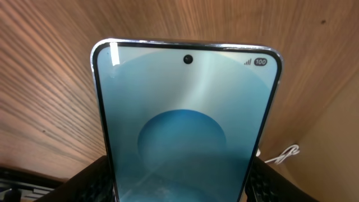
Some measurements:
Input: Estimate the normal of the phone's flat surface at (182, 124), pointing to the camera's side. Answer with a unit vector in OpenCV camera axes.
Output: x=0.00, y=0.42, z=-0.91
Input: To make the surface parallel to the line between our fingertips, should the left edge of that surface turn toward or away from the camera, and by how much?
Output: 0 degrees
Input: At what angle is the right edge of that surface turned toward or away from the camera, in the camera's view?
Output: away from the camera by 1 degree
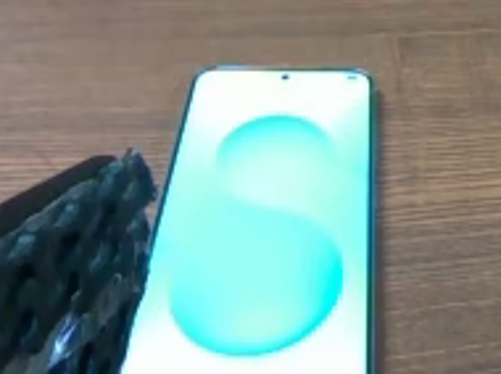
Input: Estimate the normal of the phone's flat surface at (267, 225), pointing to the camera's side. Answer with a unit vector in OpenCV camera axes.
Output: x=-0.04, y=-0.65, z=-0.76
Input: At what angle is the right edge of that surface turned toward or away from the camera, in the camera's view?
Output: toward the camera by 2 degrees
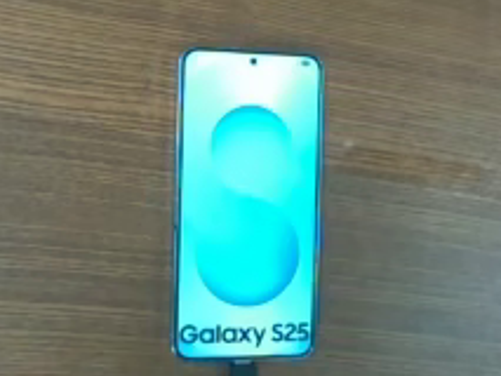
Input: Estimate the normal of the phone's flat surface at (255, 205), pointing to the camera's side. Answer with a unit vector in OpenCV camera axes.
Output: x=0.28, y=0.03, z=-0.96
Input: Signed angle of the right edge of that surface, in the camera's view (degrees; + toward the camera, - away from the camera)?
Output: -17
